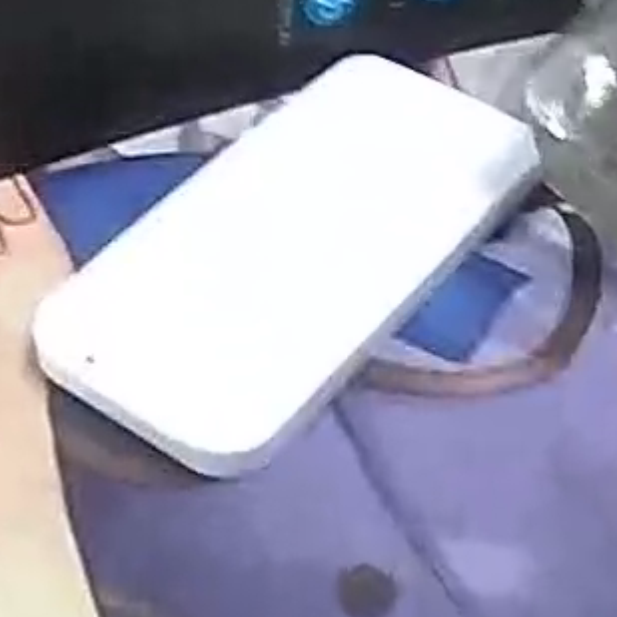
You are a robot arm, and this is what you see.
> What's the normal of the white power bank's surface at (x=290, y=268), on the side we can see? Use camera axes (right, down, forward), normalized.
(0.06, -0.66, -0.75)
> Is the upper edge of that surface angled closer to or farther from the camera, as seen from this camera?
farther
